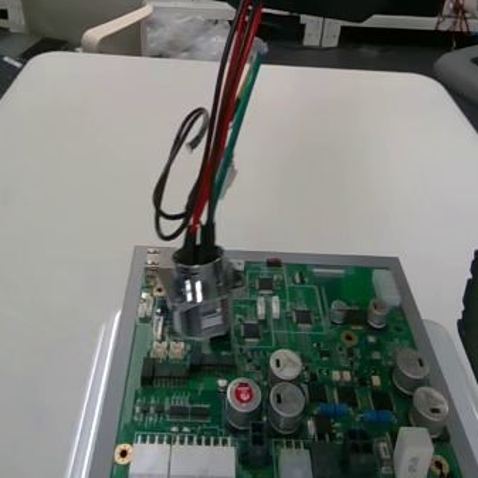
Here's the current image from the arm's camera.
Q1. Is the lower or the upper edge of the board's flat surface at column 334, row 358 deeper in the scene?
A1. upper

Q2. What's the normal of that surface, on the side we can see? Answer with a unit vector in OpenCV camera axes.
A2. [0.07, -0.74, -0.67]

